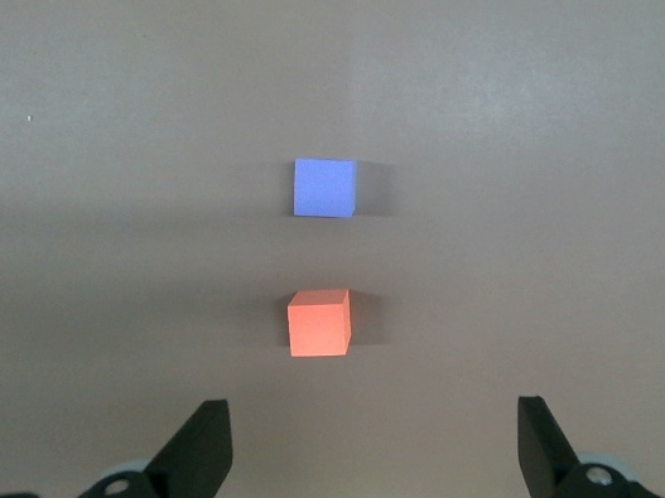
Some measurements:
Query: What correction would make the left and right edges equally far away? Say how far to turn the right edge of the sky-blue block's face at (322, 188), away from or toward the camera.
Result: turn it 9° away from the camera
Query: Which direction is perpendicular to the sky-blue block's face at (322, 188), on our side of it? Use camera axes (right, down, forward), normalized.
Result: [-0.14, 0.24, -0.96]
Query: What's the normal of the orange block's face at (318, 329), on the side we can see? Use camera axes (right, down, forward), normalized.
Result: [-0.11, 0.19, -0.97]
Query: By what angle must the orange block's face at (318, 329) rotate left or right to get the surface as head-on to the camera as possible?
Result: turn it 8° right
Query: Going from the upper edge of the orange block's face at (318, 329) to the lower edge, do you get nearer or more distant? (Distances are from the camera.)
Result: more distant
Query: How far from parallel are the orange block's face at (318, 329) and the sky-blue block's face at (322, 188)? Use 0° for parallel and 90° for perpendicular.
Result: 4°
